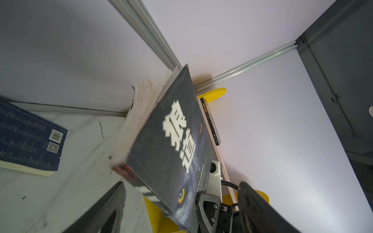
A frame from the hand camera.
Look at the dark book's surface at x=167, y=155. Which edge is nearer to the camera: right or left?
the left edge
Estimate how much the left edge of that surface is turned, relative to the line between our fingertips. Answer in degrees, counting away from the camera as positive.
-65
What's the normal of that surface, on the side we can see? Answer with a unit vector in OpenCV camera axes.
(0.92, -0.03, -0.39)
